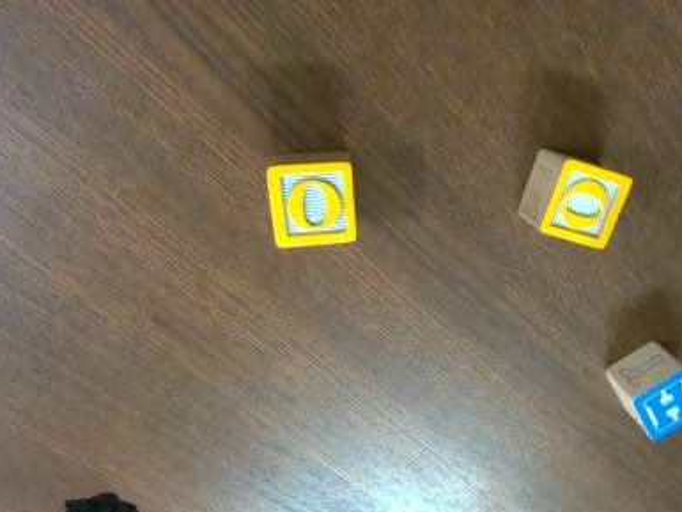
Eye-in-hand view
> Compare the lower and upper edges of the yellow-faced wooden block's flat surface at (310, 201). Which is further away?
The lower edge
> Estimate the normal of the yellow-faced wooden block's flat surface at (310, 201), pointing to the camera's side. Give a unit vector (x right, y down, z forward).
x=0.03, y=0.31, z=-0.95
